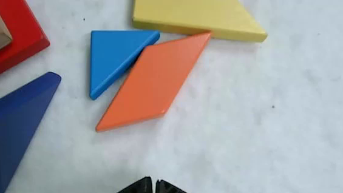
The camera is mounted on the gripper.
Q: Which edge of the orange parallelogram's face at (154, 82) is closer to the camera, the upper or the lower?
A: Lower.
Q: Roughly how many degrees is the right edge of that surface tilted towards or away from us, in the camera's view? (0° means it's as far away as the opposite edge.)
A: 0 deg.
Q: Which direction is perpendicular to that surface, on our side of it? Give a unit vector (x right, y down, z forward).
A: x=0.06, y=-0.27, z=-0.96
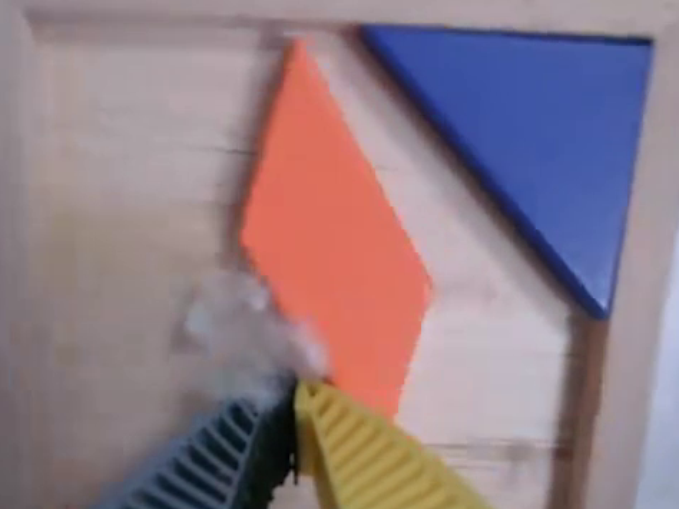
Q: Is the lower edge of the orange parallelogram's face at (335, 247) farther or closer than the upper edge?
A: Farther.
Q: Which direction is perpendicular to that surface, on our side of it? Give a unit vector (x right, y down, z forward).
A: x=0.11, y=0.18, z=-0.98
